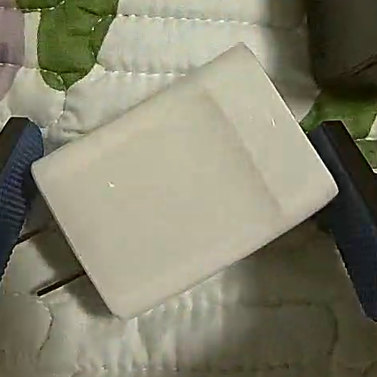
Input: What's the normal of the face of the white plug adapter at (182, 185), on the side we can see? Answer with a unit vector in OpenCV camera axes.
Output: [0.00, -0.03, -1.00]
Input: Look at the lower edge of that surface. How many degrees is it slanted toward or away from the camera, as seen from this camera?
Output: toward by 2°
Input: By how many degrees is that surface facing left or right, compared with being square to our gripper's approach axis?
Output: left by 4°
